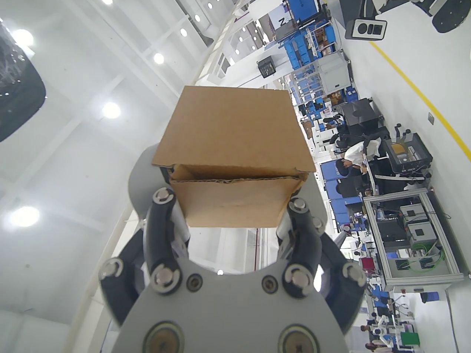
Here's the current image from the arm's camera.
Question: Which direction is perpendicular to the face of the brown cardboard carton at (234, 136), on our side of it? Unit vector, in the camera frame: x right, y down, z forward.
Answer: (0.03, -0.53, -0.85)

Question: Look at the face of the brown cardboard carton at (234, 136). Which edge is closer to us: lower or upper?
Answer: lower

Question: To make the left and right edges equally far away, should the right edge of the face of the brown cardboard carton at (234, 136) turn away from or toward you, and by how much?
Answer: turn it toward me by 2°

